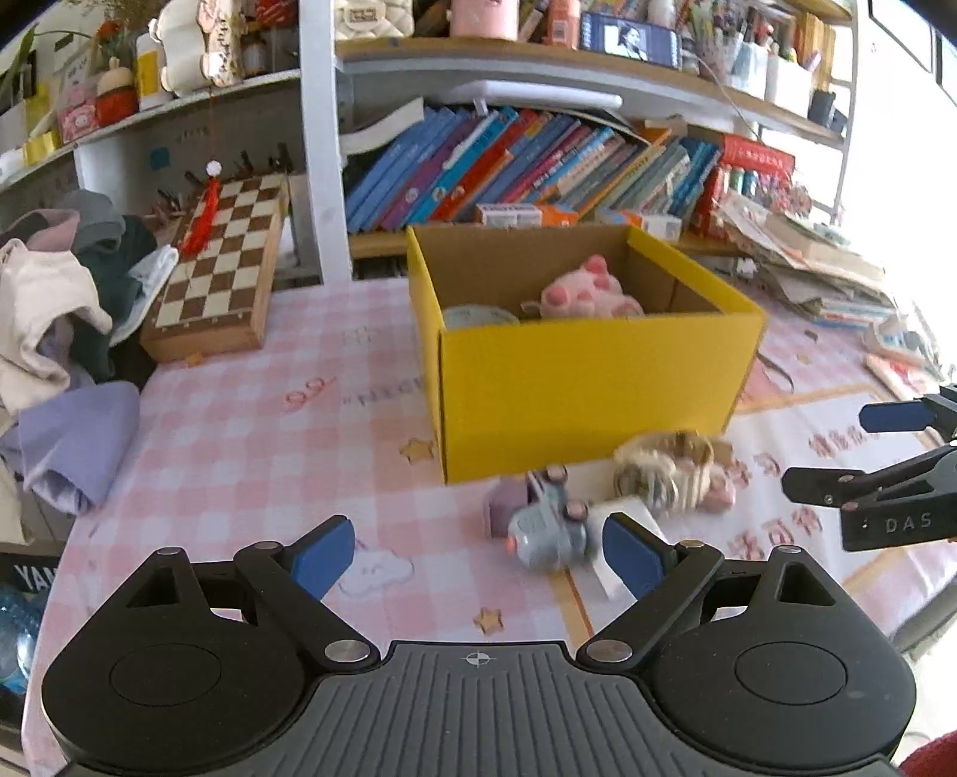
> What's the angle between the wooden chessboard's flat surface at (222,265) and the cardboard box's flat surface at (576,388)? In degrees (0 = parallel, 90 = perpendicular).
65°
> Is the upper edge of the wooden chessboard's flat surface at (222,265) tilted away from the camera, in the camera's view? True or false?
true
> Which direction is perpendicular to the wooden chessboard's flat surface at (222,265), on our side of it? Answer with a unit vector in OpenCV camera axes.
x=0.10, y=-0.47, z=-0.88
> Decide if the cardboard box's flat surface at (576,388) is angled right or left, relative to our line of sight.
right
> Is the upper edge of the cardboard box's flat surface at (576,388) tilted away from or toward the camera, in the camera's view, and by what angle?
toward the camera by 40°
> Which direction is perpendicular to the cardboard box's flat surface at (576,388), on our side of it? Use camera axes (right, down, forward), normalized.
x=0.21, y=0.59, z=-0.78
